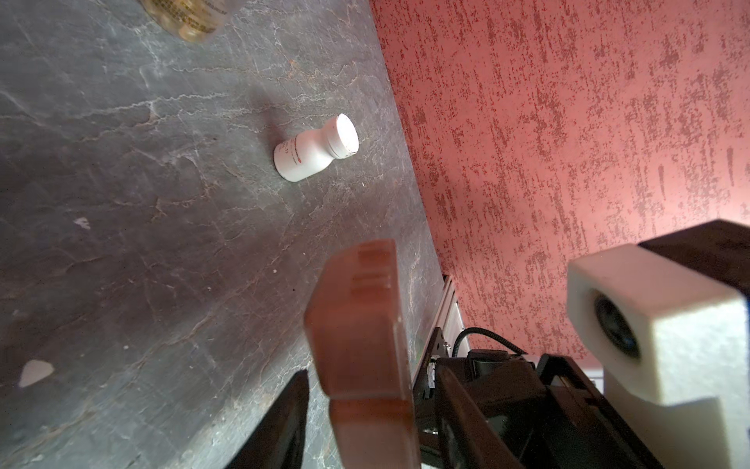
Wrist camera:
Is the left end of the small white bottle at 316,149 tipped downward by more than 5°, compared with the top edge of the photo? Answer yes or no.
Yes.
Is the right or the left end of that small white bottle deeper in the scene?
The left end.
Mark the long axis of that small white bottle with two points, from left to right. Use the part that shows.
277,169 and 355,129
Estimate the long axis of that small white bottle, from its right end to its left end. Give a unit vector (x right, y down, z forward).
(-0.88, 0.25, 0.41)
